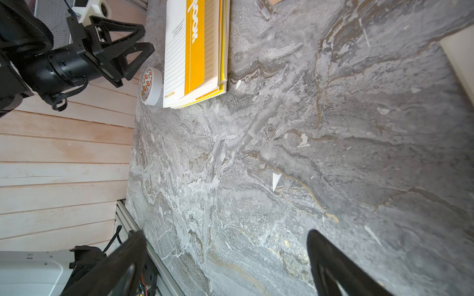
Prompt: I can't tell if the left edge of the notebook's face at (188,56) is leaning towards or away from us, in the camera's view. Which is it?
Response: Away

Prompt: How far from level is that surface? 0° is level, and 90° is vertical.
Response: 4 degrees

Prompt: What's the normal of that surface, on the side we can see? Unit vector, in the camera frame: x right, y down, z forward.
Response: (-0.65, -0.02, -0.76)

